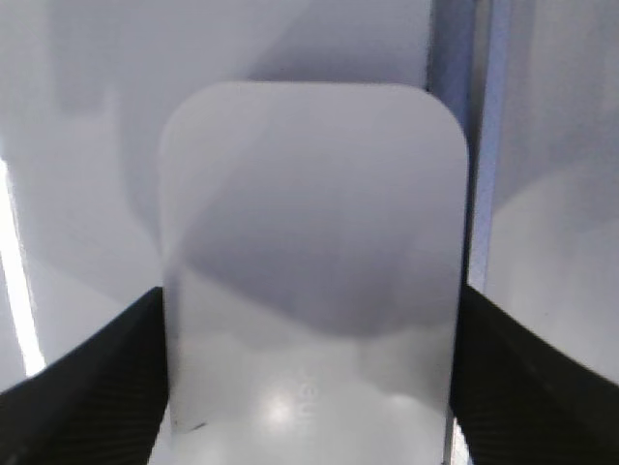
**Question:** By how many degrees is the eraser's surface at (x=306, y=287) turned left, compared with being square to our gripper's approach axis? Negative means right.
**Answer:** -1

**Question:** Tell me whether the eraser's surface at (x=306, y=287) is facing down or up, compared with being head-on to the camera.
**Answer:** Down

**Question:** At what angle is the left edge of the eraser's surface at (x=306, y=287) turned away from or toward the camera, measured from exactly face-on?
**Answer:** Toward by 2°

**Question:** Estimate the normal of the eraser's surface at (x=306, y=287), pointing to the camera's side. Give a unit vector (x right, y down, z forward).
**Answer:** (0.05, 0.23, -0.97)

